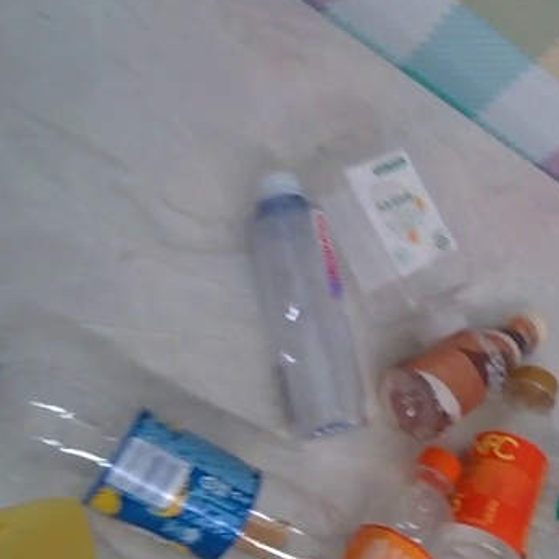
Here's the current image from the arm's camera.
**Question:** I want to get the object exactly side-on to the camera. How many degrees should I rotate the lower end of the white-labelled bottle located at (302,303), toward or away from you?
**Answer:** turn it 9 deg away from me

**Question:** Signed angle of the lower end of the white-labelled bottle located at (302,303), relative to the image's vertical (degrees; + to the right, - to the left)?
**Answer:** 11

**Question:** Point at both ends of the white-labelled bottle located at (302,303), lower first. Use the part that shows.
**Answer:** (326,435) and (277,171)

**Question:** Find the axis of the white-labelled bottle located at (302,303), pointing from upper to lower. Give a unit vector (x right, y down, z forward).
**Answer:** [0.17, 0.97, -0.19]

